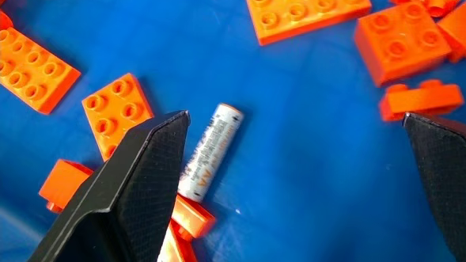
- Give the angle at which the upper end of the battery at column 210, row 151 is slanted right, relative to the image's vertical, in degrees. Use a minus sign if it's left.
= 27
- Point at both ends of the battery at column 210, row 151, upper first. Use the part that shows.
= column 232, row 107 and column 187, row 198
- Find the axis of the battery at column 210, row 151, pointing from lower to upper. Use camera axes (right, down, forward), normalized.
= x=0.44, y=-0.89, z=0.11
